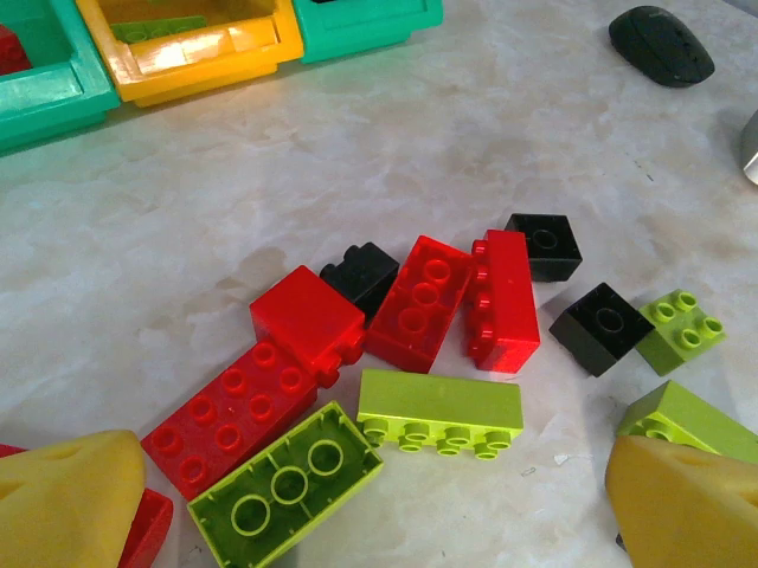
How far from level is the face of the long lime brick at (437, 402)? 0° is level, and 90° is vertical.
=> 1°
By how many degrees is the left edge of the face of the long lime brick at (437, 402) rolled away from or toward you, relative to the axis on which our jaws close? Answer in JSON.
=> {"direction": "toward", "degrees": 6}
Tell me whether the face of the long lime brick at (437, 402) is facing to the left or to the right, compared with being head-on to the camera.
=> Right
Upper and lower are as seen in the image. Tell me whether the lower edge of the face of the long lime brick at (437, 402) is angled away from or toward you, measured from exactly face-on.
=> Toward
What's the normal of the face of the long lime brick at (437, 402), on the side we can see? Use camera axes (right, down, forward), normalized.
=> (0.11, -0.56, -0.82)
